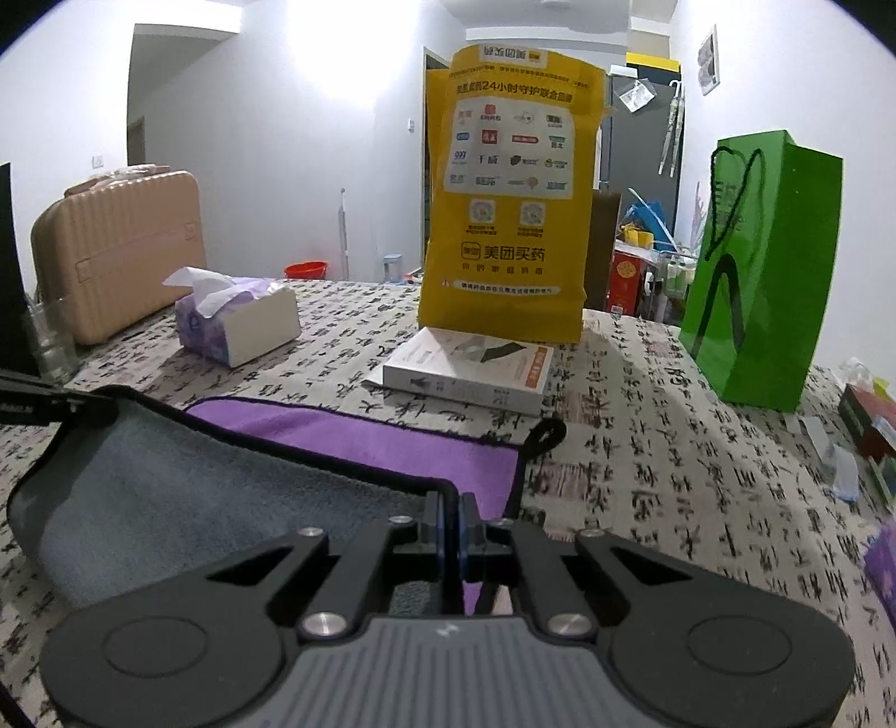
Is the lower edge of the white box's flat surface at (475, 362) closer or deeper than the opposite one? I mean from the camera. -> Closer.
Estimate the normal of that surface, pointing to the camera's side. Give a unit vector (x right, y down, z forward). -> x=0.02, y=-0.89, z=-0.45
